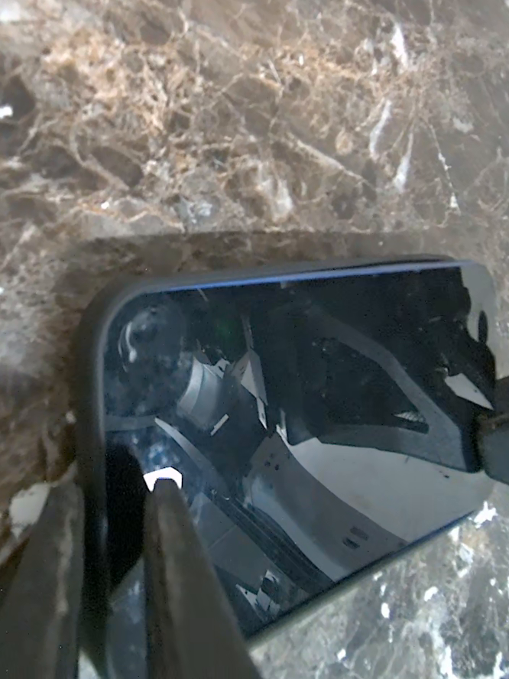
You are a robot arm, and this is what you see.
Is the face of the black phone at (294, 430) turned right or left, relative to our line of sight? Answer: right
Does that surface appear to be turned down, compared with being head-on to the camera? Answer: yep
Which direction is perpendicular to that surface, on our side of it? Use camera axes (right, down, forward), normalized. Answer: (0.72, 0.08, -0.69)
